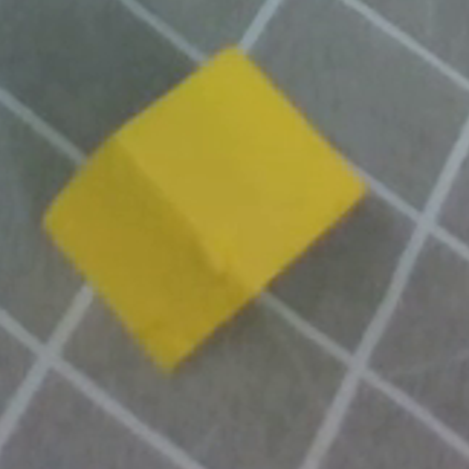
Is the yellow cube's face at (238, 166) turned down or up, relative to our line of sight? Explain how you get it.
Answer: Normal (right, down, forward): x=0.44, y=-0.42, z=-0.79
Result: Up
